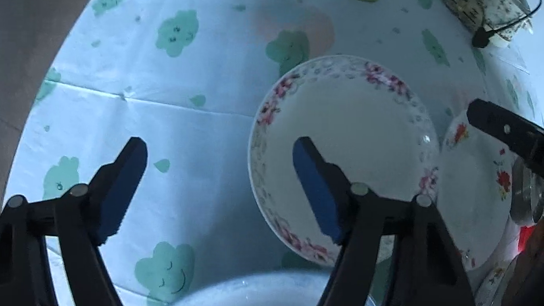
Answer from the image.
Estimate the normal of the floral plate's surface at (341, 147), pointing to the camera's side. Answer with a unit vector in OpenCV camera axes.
(0.15, -0.24, -0.96)
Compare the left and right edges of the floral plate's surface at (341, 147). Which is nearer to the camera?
left
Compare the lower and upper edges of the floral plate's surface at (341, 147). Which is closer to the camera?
lower
